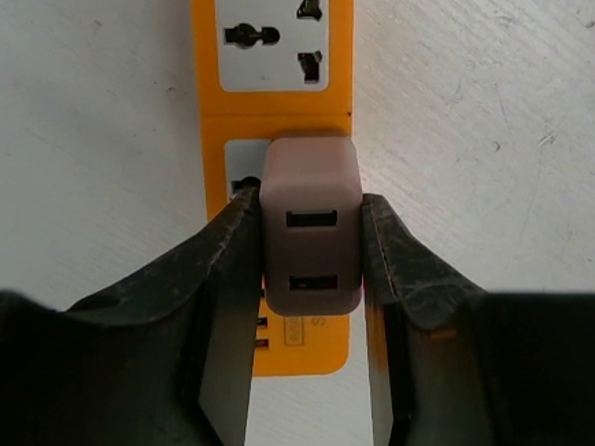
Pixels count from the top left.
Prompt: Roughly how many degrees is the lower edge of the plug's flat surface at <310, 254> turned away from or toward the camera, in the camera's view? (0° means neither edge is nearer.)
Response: 29 degrees away from the camera

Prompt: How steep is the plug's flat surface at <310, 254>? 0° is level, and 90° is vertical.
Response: 2 degrees

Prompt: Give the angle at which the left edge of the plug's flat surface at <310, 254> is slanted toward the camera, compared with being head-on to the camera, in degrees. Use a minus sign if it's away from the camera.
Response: -2

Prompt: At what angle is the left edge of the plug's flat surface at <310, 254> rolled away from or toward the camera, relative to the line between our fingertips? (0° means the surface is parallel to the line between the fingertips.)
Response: 1 degree toward the camera

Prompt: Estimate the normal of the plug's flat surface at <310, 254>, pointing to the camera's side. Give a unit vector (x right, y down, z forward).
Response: x=-0.05, y=0.43, z=-0.90

